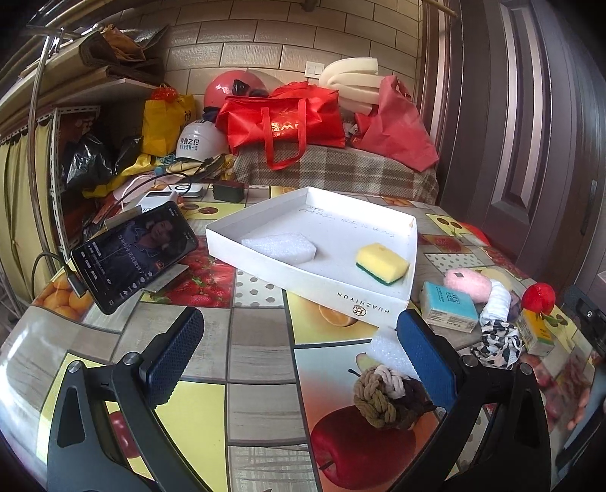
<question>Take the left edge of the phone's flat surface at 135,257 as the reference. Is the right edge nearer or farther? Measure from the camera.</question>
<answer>Farther</answer>
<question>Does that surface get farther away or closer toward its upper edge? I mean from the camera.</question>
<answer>Farther away</answer>
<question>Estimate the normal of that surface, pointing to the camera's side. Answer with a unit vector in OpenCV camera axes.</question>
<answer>x=0.82, y=-0.37, z=-0.44</answer>
